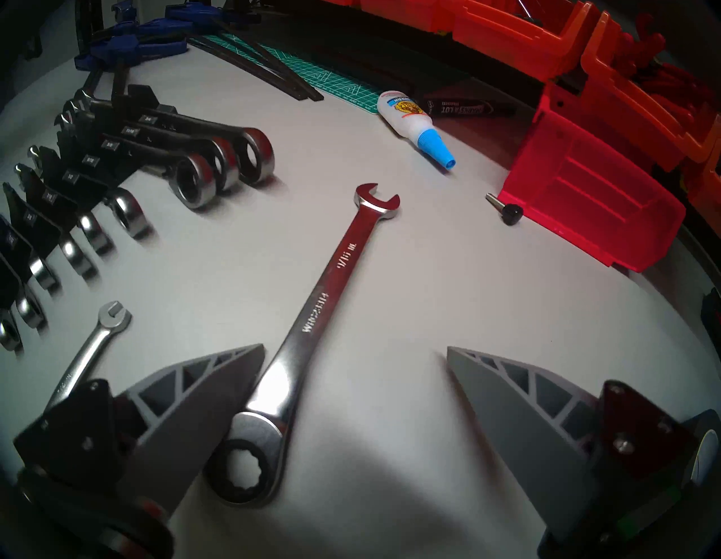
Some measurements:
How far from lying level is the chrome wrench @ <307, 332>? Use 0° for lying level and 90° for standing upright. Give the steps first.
Ends: lower <225, 500>; upper <381, 187>
Axis, upper to lower (right, down, forward): [-0.32, 0.74, -0.59]
Up: [0.14, -0.54, -0.83]
Result: 3 deg
